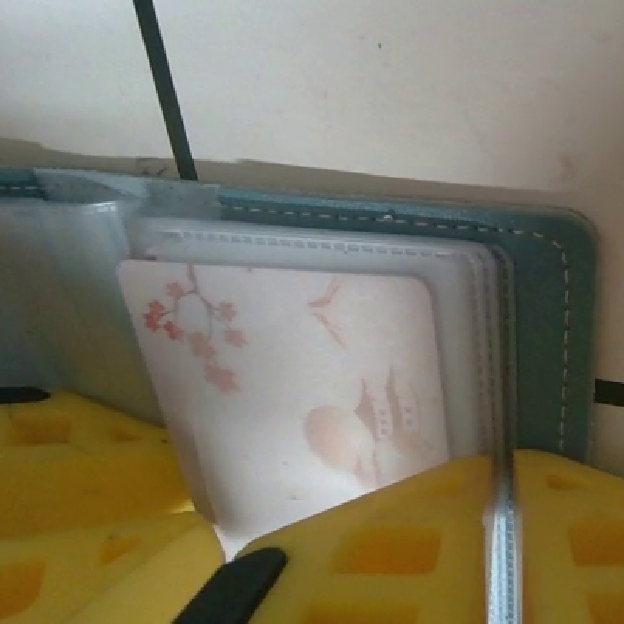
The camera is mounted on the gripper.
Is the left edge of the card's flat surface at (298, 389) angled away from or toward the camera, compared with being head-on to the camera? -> Away.
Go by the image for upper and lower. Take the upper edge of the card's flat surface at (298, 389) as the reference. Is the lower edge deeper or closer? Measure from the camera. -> Deeper.
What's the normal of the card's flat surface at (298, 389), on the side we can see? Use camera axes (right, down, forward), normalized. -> (-0.50, 0.44, -0.74)
